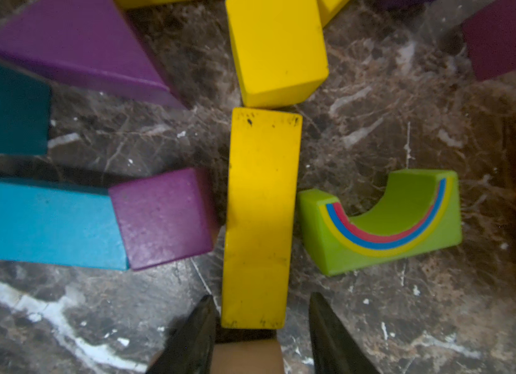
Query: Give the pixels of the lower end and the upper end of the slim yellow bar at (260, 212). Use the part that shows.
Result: (256, 329) and (263, 108)
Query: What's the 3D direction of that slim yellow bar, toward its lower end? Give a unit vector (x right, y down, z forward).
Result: [-0.03, 0.99, 0.11]
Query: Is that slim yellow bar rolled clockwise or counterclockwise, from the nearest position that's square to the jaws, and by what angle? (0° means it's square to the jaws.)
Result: CW by 2 degrees
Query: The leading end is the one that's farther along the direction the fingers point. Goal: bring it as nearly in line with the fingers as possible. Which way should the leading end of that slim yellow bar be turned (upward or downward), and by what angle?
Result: turn it down by 70 degrees
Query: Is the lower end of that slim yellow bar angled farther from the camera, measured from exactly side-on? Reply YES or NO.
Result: YES
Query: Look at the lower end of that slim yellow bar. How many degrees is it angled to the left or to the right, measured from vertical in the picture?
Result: left by 2 degrees
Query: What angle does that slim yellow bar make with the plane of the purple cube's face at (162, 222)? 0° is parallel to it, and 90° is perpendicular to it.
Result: 0 degrees
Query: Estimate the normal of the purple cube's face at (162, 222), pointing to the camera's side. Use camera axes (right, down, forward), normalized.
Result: [0.10, 0.12, -0.99]
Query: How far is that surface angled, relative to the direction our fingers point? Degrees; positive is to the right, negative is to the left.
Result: 8
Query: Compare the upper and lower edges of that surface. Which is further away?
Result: lower
